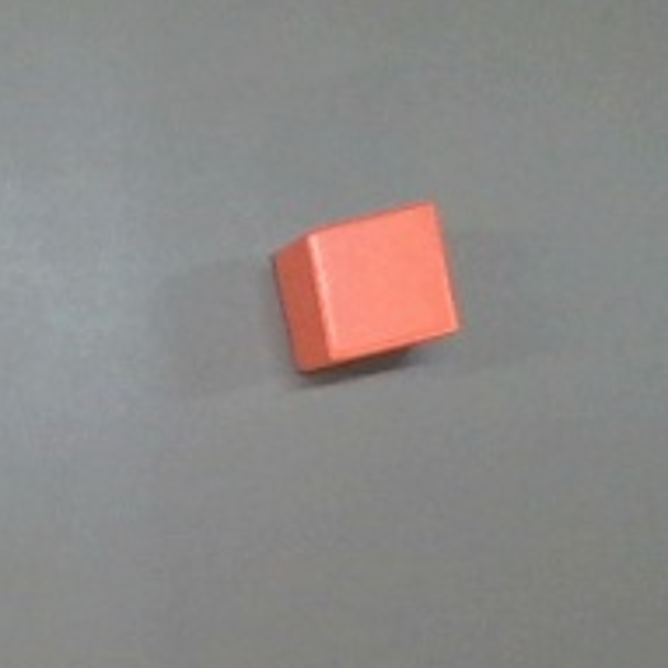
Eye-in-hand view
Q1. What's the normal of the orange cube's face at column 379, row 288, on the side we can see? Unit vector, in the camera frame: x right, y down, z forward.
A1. (0.27, -0.10, -0.96)

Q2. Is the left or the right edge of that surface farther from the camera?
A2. The right edge

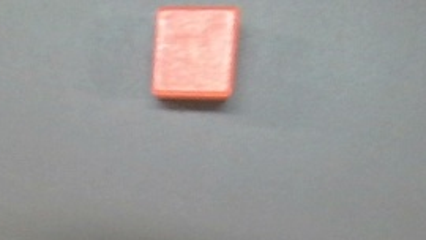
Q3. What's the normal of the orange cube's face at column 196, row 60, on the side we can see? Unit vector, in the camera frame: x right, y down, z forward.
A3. (0.00, -0.01, -1.00)

